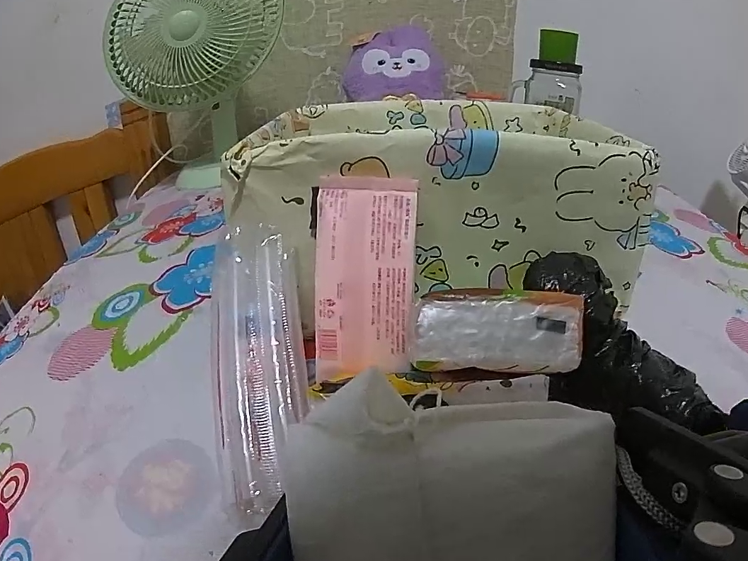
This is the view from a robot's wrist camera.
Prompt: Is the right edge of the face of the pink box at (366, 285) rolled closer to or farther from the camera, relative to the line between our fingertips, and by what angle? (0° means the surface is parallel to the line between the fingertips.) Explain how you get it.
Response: Normal (right, down, forward): (-0.06, 0.01, -1.00)
Line between the fingertips: (0.98, -0.01, -0.18)
Result: farther by 7°

